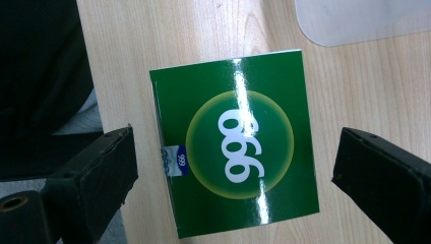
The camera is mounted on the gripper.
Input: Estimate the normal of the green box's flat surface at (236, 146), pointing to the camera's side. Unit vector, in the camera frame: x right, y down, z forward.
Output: x=0.05, y=0.07, z=-1.00
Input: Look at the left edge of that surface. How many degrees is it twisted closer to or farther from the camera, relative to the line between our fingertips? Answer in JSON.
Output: {"direction": "closer", "degrees": 3}
